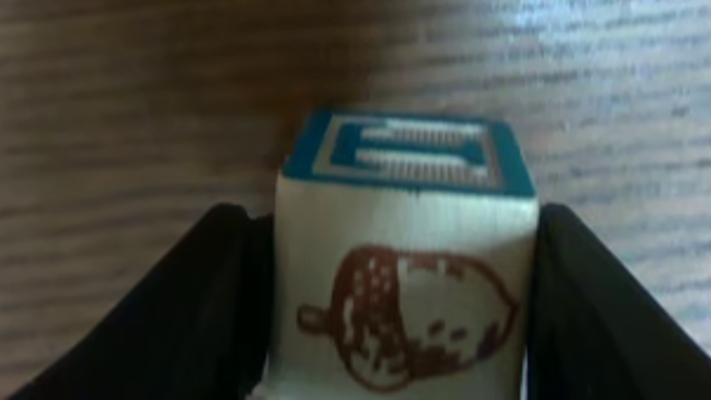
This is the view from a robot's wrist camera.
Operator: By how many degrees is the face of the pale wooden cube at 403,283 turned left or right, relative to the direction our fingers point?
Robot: Left by 4°.
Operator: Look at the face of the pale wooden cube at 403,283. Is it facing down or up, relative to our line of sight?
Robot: Down.
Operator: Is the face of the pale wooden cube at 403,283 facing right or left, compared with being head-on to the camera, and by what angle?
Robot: Left by 2°.
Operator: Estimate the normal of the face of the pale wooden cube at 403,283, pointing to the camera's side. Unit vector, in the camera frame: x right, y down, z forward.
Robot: x=-0.09, y=0.25, z=-0.96
